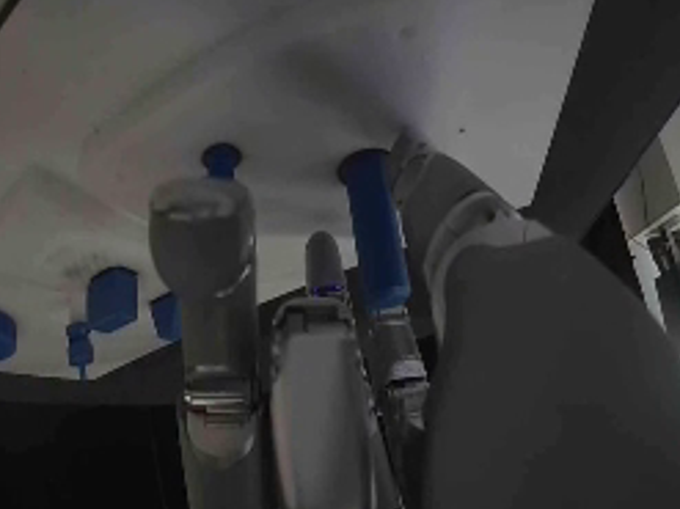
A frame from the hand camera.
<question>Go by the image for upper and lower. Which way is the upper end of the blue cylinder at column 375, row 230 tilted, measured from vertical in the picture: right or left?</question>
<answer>left</answer>
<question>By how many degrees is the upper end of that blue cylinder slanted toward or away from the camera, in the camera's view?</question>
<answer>23° away from the camera</answer>
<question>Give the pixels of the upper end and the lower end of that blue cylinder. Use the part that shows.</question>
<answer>column 360, row 152 and column 391, row 307</answer>
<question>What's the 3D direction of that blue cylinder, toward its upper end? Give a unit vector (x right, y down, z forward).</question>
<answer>[-0.21, -0.91, 0.35]</answer>
